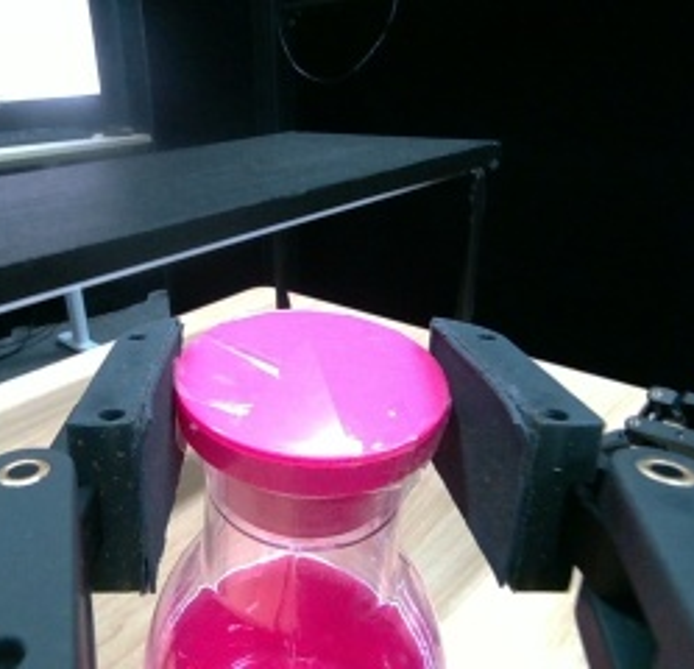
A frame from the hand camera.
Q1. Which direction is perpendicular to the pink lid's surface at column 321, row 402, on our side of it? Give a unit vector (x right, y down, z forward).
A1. x=0.08, y=-0.91, z=-0.40

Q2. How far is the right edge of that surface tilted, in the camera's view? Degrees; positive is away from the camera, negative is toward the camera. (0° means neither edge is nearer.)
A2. 8

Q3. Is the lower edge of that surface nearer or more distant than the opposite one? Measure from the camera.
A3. nearer

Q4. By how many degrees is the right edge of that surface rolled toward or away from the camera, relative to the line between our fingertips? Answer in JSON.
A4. {"direction": "away", "degrees": 1}

